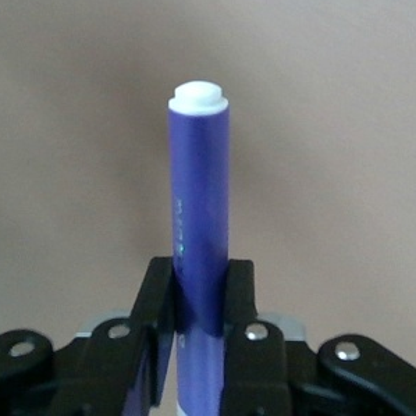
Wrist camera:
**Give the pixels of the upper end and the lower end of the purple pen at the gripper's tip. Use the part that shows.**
x=198, y=81 and x=200, y=415

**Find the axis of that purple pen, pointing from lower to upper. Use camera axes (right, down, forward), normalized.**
x=-0.01, y=-0.91, z=-0.42

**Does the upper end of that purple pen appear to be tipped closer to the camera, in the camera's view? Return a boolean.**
true

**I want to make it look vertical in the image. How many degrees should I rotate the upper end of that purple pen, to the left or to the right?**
0 deg

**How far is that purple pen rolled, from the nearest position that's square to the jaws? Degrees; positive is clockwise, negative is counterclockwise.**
2

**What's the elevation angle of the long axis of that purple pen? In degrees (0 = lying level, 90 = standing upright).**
1 deg

